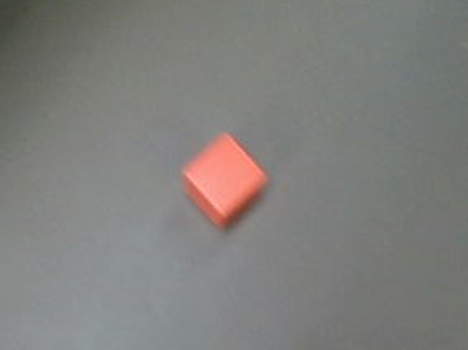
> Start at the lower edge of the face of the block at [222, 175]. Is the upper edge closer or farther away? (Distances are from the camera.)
Farther away.
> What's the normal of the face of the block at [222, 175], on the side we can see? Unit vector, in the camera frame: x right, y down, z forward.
(0.08, -0.26, -0.96)
